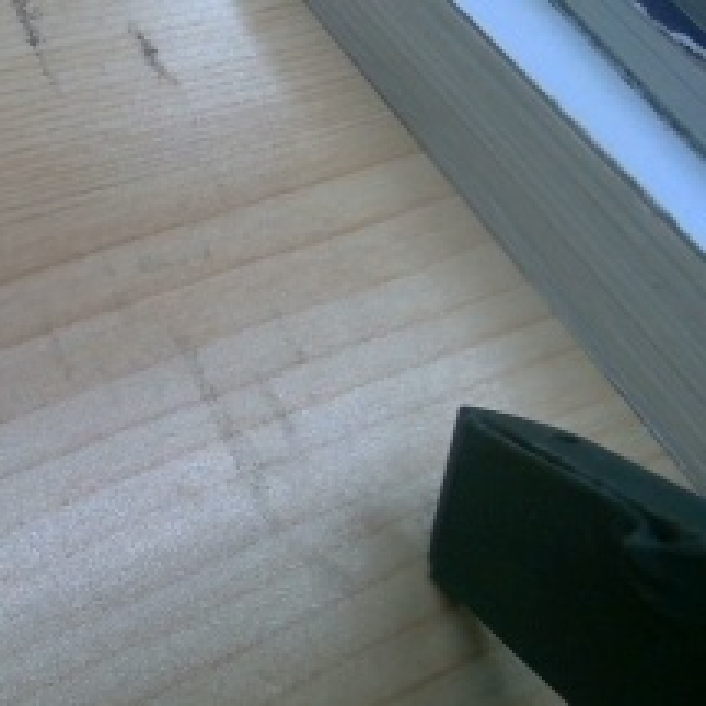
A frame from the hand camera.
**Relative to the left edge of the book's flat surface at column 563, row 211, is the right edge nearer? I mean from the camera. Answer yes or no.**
Yes.

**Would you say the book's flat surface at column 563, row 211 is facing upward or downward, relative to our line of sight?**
Down.

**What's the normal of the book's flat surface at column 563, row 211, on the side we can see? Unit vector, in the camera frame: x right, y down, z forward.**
x=-0.78, y=0.27, z=-0.56

